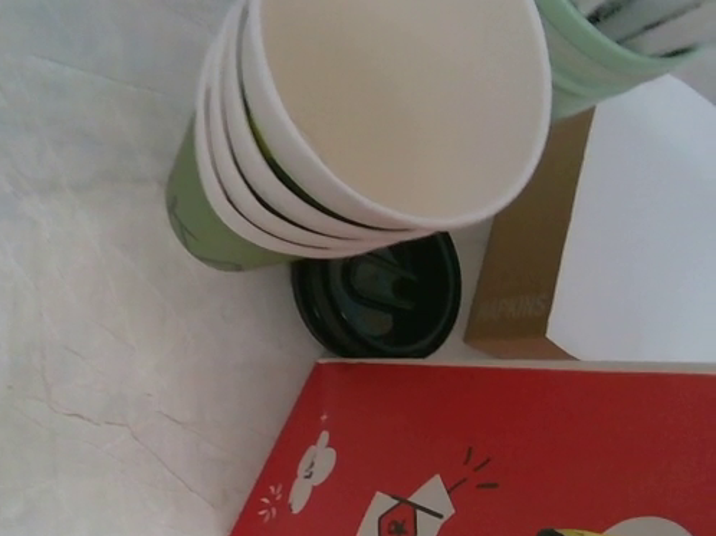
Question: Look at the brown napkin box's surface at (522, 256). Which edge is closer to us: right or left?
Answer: right

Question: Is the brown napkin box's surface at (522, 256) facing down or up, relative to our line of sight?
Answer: up

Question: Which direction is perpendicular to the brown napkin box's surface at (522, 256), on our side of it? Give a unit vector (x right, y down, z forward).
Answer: (-0.80, -0.37, -0.47)

